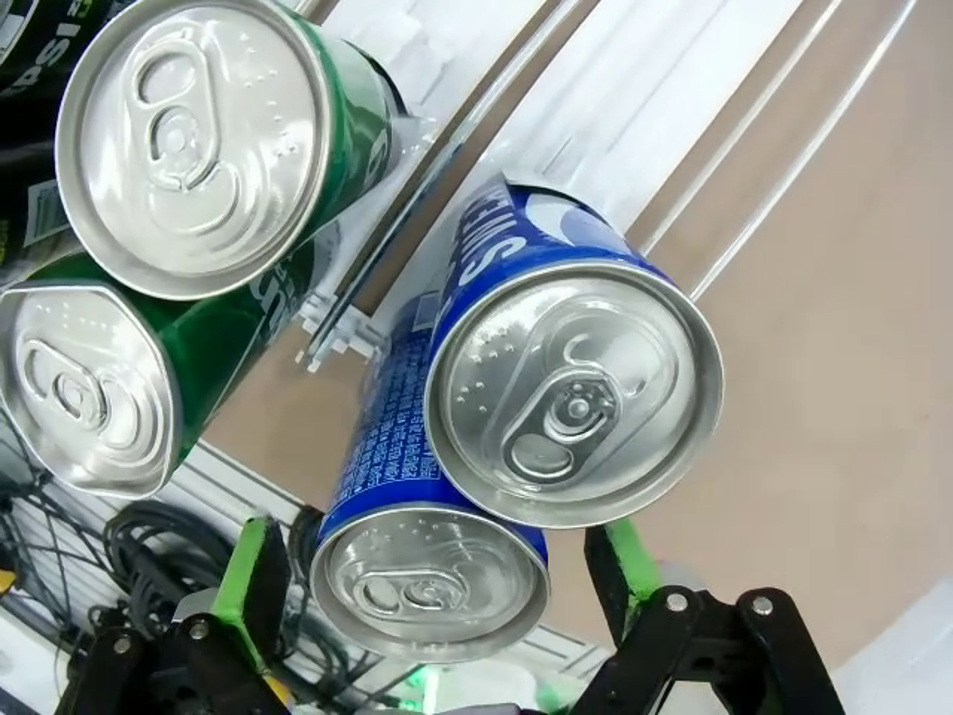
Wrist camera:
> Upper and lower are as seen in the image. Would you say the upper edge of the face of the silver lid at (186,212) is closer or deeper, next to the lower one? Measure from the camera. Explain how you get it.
Normal (right, down, forward): (0.07, 0.39, -0.92)
Result: closer
